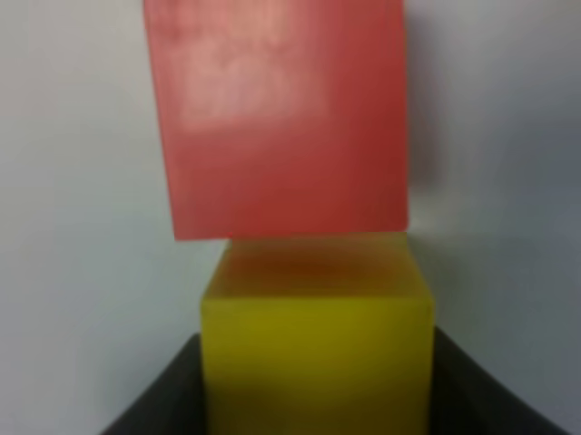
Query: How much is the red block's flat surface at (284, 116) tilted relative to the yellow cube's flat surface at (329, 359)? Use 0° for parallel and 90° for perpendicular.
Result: 8°.
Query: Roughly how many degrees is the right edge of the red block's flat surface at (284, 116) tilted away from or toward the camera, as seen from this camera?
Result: 5° toward.
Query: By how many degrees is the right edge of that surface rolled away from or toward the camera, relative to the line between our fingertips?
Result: 6° toward.
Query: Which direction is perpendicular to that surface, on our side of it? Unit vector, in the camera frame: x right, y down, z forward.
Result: (-0.08, 0.30, -0.95)
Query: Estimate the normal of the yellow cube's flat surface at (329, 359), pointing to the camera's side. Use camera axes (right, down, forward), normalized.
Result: (-0.02, 0.18, -0.98)
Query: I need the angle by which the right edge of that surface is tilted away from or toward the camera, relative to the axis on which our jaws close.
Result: 3° toward.
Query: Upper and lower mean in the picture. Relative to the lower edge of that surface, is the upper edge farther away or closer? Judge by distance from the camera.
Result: Closer.
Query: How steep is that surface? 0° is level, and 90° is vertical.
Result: 3°.
